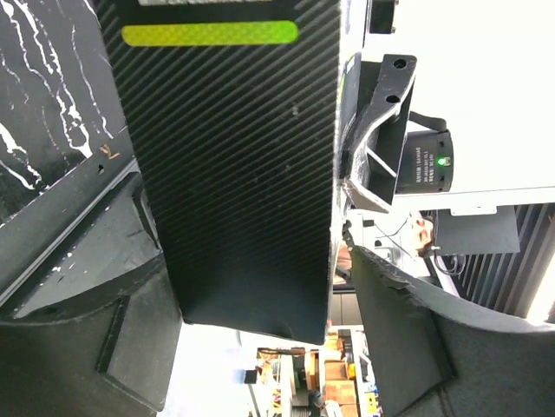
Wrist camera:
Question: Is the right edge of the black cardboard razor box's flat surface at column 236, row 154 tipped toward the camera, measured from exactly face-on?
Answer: yes

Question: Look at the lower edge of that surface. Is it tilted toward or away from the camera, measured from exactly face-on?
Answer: away

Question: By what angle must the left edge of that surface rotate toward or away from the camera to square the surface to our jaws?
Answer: turn it 10° toward the camera

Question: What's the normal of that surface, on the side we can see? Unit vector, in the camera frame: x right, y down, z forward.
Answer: x=-0.18, y=0.54, z=-0.82

